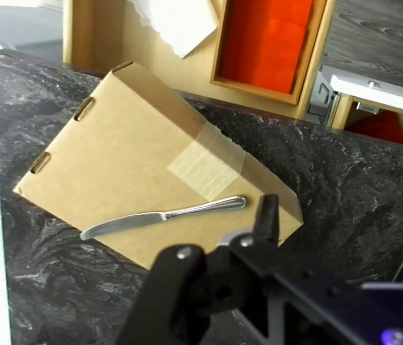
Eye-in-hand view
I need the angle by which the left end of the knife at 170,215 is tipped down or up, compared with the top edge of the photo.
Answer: 11° down
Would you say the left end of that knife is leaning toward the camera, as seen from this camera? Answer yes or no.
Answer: no
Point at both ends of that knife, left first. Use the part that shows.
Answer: 79,232 and 246,200
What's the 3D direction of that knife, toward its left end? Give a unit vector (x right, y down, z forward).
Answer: x=-0.94, y=0.19, z=0.28
